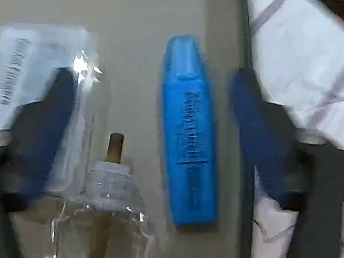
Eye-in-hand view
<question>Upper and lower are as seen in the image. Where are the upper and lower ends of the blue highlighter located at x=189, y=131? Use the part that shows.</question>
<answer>x=183, y=36 and x=193, y=225</answer>
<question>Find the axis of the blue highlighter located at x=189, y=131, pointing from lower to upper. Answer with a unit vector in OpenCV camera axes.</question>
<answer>x=-0.03, y=-0.96, z=0.29</answer>
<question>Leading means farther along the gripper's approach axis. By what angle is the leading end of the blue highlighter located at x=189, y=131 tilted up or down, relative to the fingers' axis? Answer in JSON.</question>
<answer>{"direction": "up", "degrees": 35}</answer>
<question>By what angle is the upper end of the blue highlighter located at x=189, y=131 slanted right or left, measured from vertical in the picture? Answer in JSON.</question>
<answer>{"direction": "left", "degrees": 3}</answer>
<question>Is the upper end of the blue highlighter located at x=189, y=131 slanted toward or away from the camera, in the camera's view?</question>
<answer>Away.</answer>
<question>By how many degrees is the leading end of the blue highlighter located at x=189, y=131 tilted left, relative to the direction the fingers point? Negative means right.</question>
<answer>0</answer>
